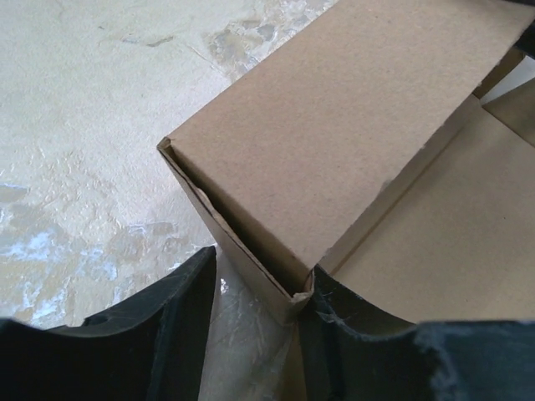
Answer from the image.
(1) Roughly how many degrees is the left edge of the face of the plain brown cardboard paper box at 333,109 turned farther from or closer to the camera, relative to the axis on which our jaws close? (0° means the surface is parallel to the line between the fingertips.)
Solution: 8 degrees farther
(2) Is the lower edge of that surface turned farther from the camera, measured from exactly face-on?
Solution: nope
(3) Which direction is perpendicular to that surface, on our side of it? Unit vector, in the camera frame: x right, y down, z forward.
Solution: x=-0.14, y=-0.35, z=-0.93
